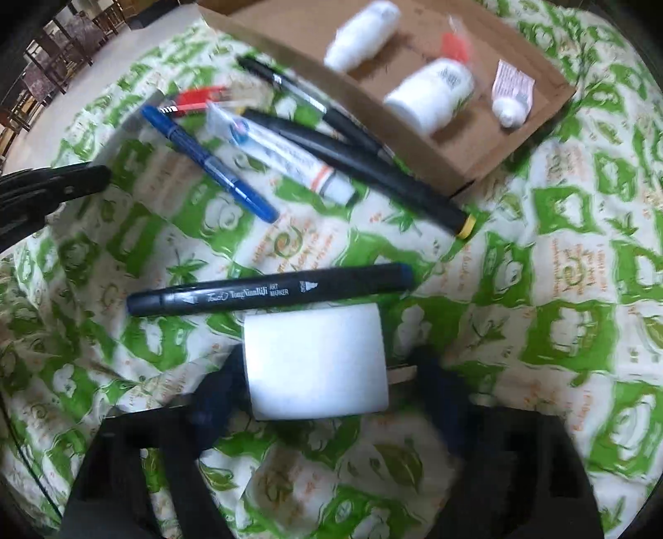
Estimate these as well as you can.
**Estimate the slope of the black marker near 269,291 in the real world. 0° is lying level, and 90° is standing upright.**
3°.

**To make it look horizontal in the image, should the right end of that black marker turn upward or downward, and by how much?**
Turn it 6° down.

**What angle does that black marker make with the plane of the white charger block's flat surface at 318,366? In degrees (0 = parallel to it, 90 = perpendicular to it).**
1°.

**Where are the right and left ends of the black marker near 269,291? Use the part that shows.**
413,276 and 126,305

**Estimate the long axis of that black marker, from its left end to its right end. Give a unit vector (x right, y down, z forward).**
[0.99, -0.10, 0.05]

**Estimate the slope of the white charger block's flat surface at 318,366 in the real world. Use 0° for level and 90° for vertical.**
6°.

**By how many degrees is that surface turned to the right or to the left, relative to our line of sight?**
3° left.

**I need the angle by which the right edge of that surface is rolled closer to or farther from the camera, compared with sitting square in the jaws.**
0°.

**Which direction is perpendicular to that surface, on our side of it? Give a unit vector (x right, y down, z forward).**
[0.00, -0.26, -0.96]

